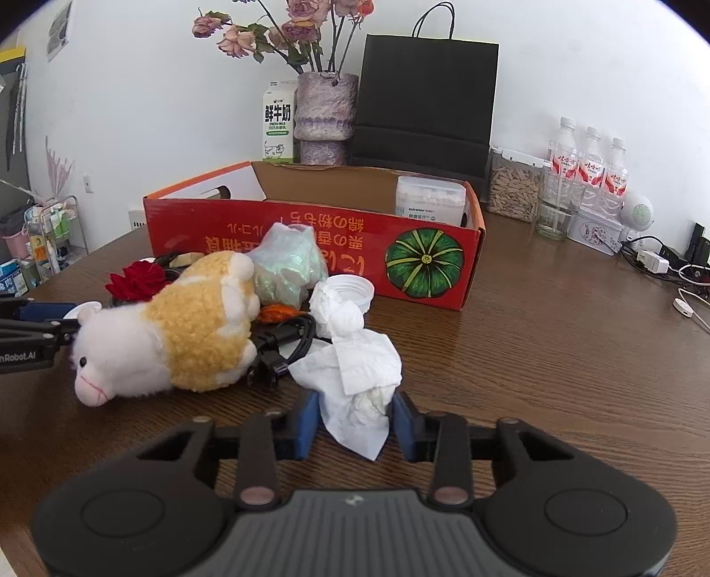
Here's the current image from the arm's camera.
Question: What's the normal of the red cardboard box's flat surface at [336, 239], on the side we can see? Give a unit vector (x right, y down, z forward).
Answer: (-0.26, 0.51, -0.82)

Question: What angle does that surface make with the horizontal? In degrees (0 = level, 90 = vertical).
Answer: 87 degrees

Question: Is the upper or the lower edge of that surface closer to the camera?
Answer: upper

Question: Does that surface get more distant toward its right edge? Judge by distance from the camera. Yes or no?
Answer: no

